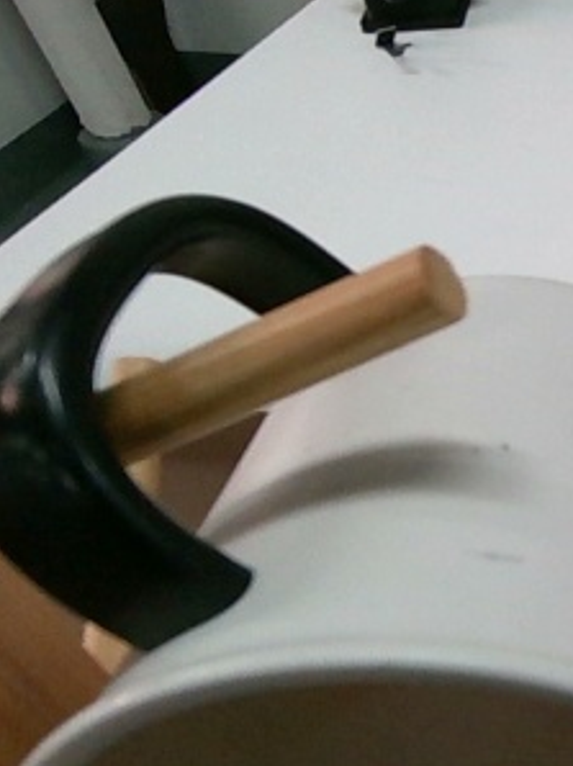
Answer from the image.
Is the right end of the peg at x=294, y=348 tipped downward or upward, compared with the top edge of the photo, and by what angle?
24° up
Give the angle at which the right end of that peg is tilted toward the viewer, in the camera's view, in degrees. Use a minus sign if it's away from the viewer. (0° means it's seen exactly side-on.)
32
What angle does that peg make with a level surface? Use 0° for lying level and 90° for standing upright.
22°
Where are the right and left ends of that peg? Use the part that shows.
x=459, y=274 and x=104, y=433
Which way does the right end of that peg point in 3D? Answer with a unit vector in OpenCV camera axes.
[0.76, -0.37, -0.54]
